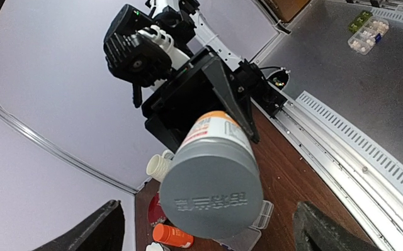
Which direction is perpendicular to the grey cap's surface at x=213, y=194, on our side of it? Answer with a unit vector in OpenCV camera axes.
x=-0.11, y=0.26, z=-0.96
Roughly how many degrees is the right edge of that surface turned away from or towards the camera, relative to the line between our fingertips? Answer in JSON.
{"direction": "towards", "degrees": 4}
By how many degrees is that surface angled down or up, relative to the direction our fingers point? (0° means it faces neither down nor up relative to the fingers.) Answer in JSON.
{"direction": "up", "degrees": 14}
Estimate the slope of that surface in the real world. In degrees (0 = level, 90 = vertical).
65°.
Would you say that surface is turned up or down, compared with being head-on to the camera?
Down.
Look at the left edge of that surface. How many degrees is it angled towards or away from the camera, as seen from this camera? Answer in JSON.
{"direction": "away", "degrees": 4}
